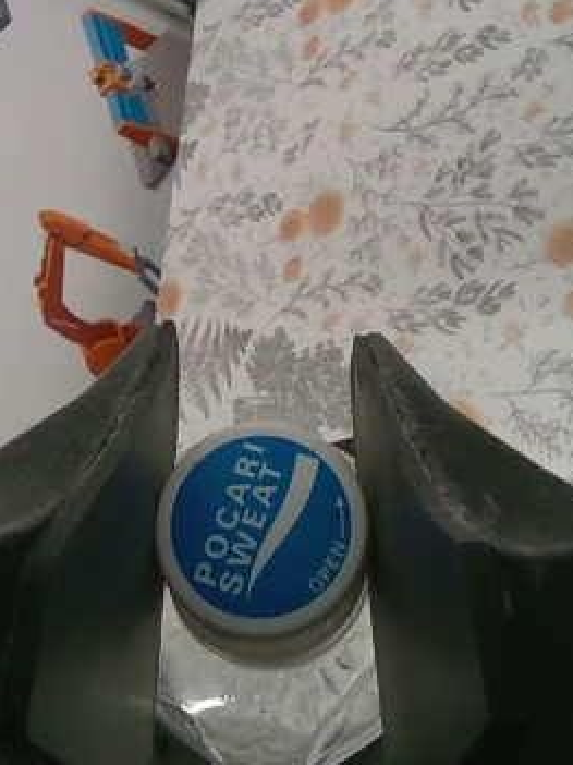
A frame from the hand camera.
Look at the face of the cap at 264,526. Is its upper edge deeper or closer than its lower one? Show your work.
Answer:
Normal (right, down, forward): x=-0.02, y=-0.42, z=-0.91
Result: deeper
